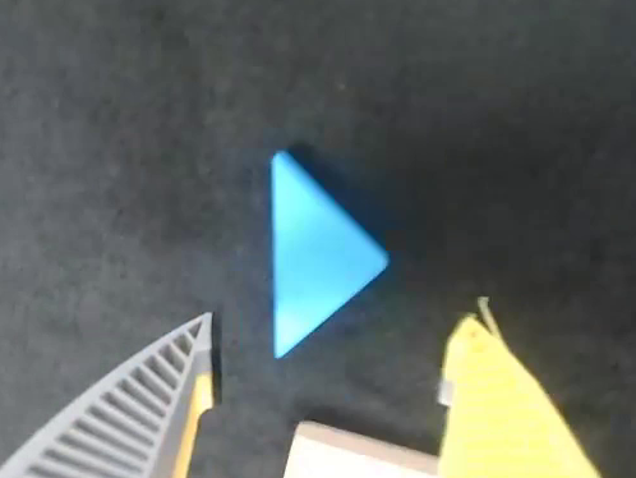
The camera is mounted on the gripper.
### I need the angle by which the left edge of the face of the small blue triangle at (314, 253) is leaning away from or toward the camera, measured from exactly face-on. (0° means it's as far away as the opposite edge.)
Away by 10°.

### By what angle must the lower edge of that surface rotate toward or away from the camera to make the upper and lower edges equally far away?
Turn it toward the camera by 11°.

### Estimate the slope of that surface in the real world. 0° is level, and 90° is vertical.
1°.

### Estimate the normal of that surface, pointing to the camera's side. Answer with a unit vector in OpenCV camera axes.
(-0.17, 0.17, -0.97)

